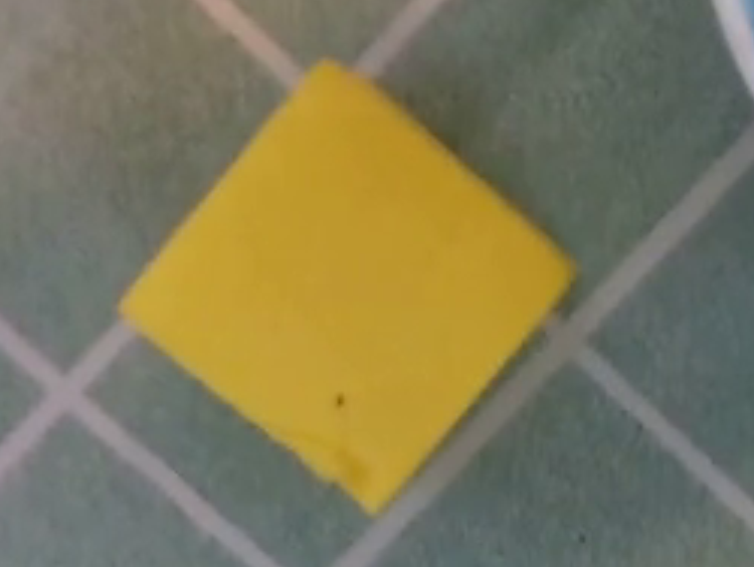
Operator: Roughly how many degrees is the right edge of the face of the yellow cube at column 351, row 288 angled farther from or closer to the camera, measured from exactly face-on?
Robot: Closer to the camera by 8 degrees
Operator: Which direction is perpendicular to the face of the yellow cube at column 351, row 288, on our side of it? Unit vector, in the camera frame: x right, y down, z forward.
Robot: (-0.12, -0.02, -0.99)
